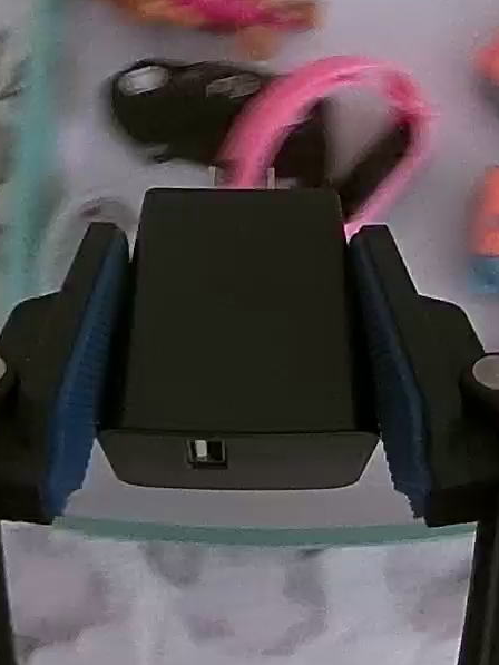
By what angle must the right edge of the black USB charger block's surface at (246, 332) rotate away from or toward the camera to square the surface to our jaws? Turn it toward the camera by 1°.
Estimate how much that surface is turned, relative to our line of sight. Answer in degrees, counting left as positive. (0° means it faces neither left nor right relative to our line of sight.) -2
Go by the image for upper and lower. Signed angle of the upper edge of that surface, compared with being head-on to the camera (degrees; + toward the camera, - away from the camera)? -20
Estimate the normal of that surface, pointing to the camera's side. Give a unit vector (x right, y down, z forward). x=0.04, y=-0.34, z=-0.94
